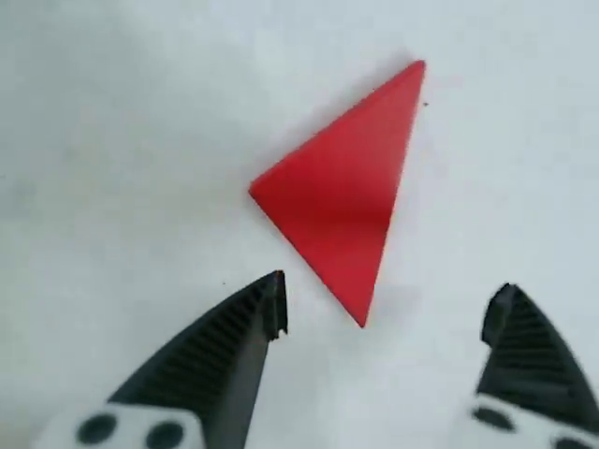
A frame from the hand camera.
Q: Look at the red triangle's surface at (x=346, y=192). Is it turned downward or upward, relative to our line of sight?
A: down
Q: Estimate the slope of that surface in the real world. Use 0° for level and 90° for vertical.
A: 1 degree
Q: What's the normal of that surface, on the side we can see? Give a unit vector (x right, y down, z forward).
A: [-0.03, 0.36, -0.93]
